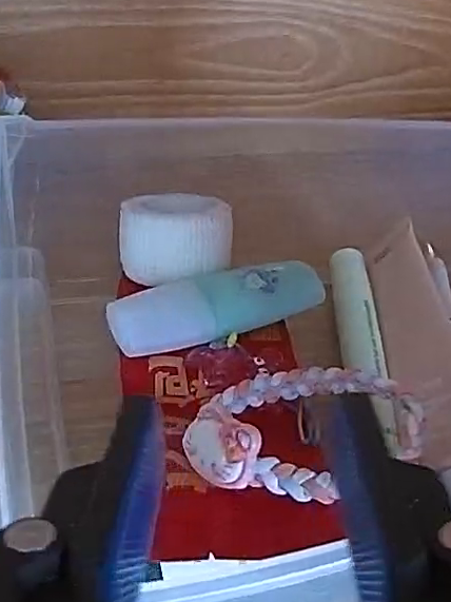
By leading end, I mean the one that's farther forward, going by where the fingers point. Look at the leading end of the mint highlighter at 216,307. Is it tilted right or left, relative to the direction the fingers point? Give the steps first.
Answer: Ends: right 322,278; left 109,334
Axis, left to right (right, down, forward): x=0.85, y=-0.22, z=0.47
Fingers: x=0.02, y=-0.34, z=0.94
Result: Right
